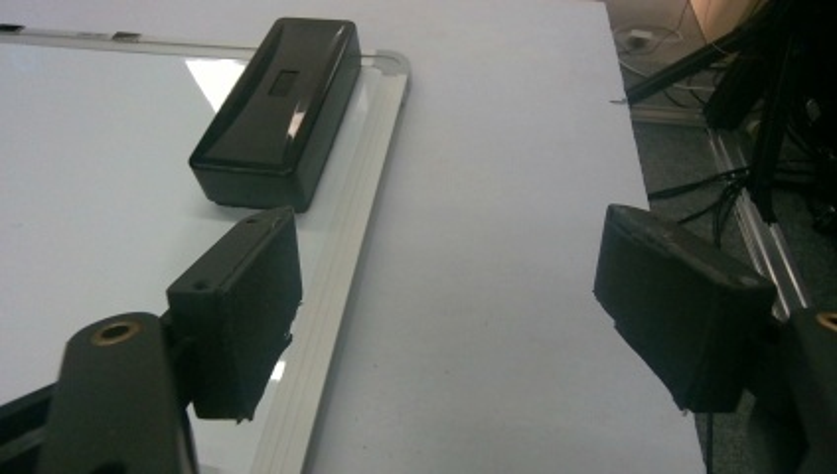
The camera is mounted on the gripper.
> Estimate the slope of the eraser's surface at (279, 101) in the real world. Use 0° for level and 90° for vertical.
1 degree
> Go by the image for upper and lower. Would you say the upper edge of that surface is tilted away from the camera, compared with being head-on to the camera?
yes
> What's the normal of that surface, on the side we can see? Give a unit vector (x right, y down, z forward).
x=-0.01, y=-0.56, z=-0.83
